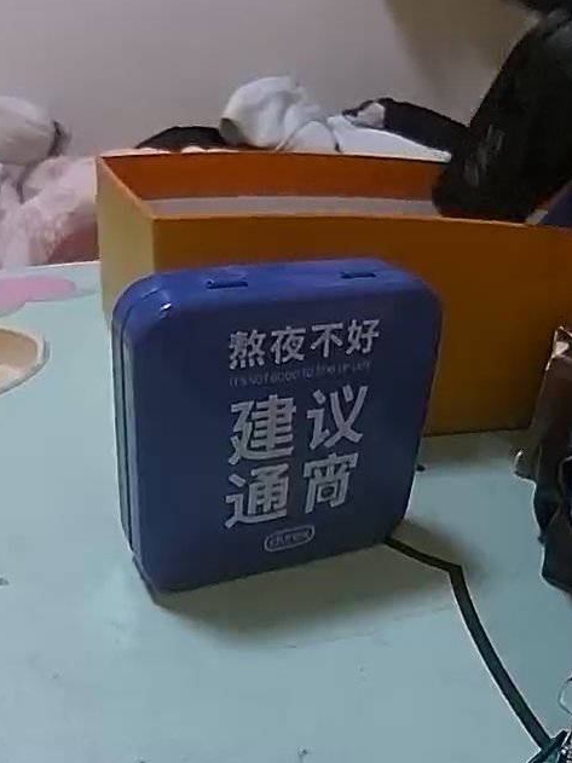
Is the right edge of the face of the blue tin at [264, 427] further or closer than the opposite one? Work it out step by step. Normal (right, down, forward): [0.45, 0.42, -0.79]
Result: Further
